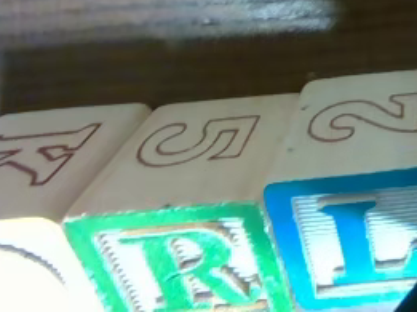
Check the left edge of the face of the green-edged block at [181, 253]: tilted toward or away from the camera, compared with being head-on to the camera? away from the camera
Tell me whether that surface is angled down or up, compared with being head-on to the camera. down
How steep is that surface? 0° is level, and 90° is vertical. 2°
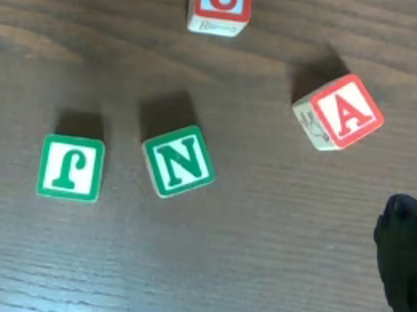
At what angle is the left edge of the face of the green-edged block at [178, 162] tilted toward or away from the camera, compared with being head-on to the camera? toward the camera by 6°
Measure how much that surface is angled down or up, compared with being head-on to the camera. up by 1°
